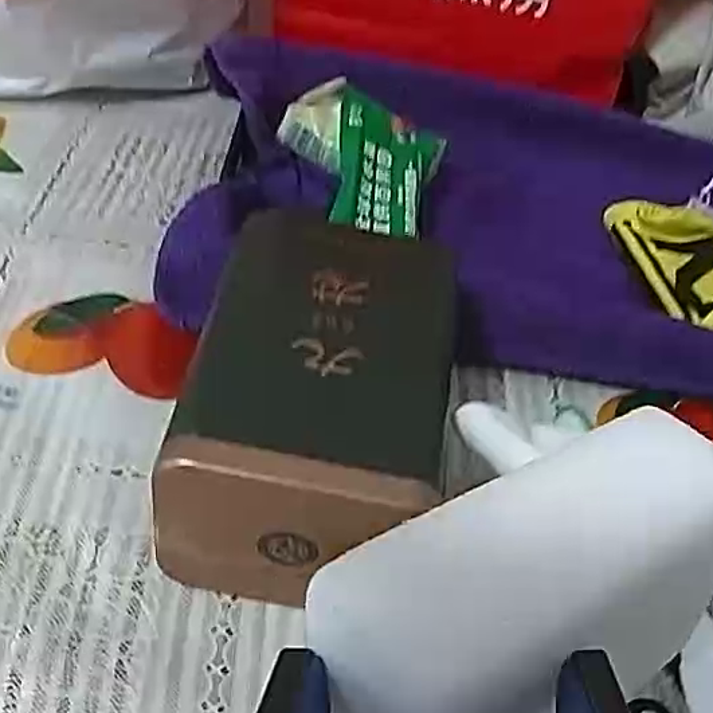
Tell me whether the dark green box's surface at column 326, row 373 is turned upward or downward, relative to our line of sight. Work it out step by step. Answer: Normal (right, down, forward): (0.17, -0.70, -0.69)
Result: up
